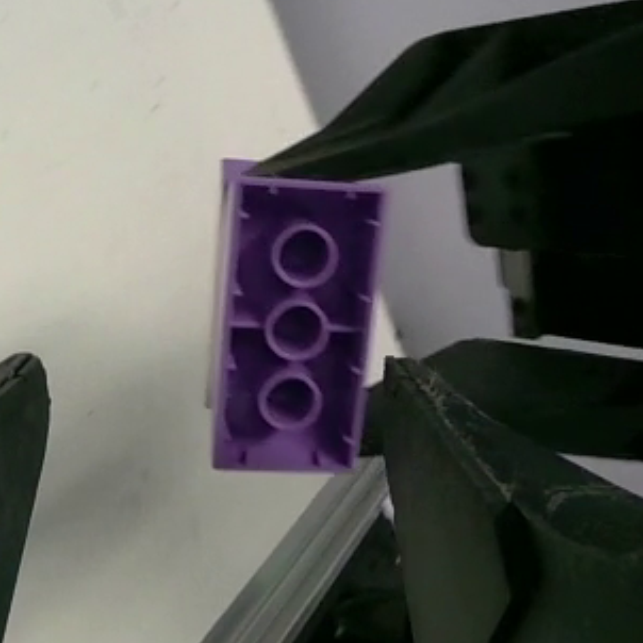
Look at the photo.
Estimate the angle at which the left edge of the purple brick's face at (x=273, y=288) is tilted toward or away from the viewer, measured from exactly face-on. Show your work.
Normal (right, down, forward): (0.14, 0.24, -0.96)
Result: toward by 5°
